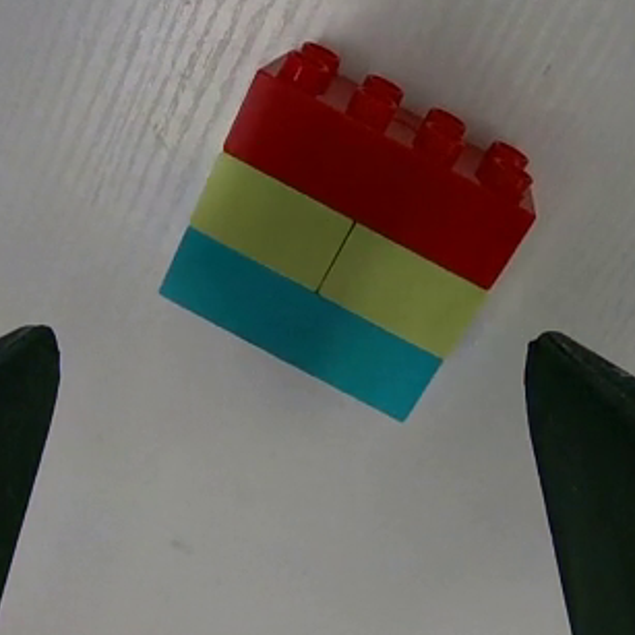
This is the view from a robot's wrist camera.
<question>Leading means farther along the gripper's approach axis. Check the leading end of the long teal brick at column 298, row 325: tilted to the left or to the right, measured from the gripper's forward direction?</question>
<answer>Left.</answer>
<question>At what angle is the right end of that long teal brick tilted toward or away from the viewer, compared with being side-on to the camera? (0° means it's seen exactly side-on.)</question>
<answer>Away by 2 deg.</answer>
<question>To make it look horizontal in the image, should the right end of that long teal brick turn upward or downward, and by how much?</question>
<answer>Turn it up by 29 deg.</answer>
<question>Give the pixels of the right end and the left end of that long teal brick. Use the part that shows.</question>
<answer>column 424, row 395 and column 173, row 256</answer>
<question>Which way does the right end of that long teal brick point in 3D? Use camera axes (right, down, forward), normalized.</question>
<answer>(0.87, 0.48, 0.06)</answer>
